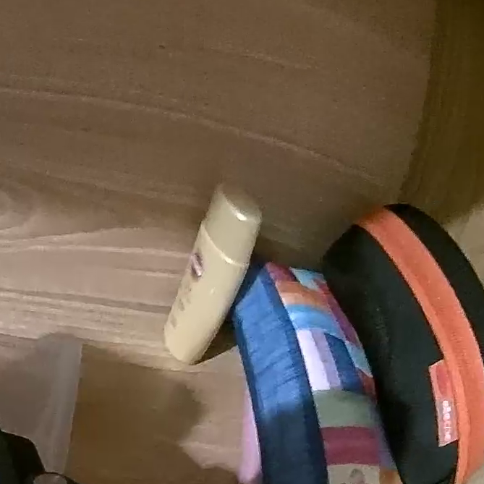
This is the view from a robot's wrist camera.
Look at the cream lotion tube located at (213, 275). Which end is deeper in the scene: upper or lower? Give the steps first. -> Ends: lower (177, 358); upper (241, 190)
Axis, upper to lower (right, down, forward): x=-0.35, y=0.83, z=0.42
Result: The lower end
